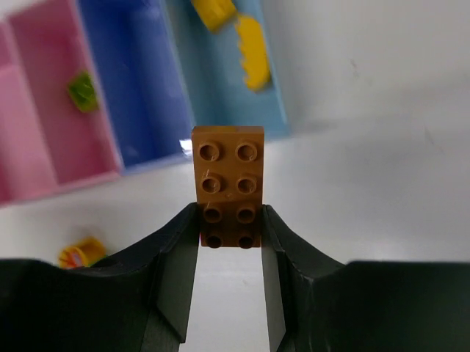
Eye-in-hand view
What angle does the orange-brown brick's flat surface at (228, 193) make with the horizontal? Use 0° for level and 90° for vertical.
20°.

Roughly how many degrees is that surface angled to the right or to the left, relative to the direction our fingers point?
1° to the right.

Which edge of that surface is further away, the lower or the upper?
The lower edge.

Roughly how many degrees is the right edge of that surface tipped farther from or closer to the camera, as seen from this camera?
2° closer to the camera.

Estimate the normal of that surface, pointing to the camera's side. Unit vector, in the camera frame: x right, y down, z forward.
(-0.01, 0.41, -0.91)

